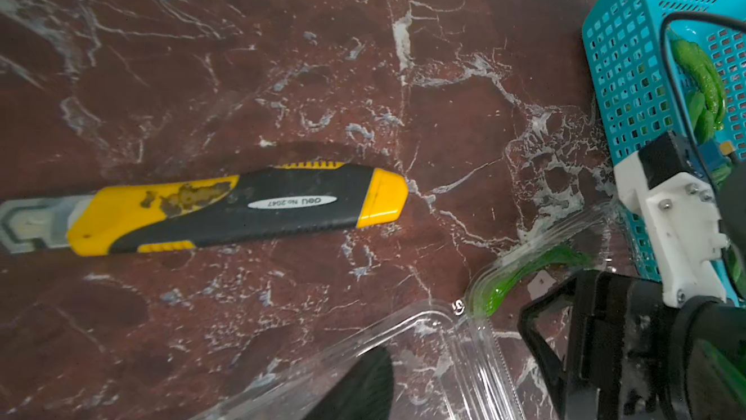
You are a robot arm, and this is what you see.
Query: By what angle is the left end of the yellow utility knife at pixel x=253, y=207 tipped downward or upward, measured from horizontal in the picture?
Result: 7° down
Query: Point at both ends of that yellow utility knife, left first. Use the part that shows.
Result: x=0, y=239 and x=407, y=187
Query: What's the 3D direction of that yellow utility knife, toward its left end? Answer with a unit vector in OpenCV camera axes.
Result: [-0.99, 0.12, -0.12]
